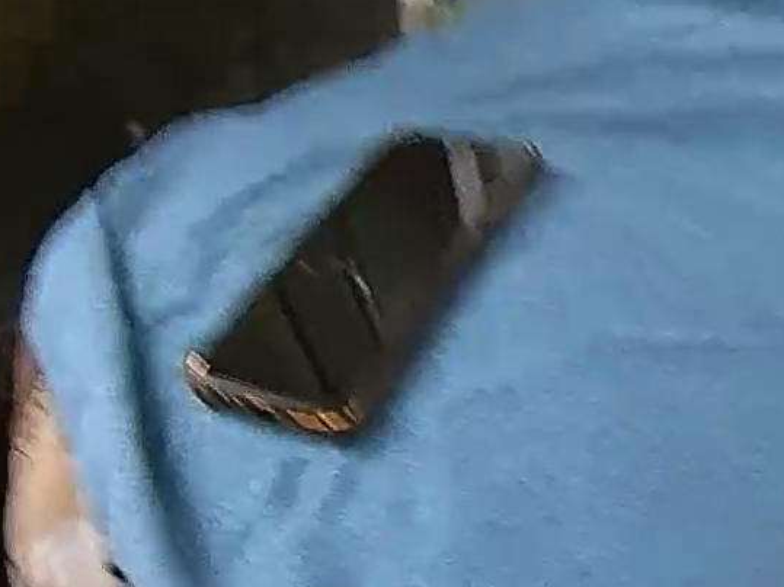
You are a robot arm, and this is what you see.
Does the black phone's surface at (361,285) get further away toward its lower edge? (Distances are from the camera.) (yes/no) No.
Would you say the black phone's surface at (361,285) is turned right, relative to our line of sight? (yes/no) No.
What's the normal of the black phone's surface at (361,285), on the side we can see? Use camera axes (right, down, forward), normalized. (-0.19, -0.74, -0.64)
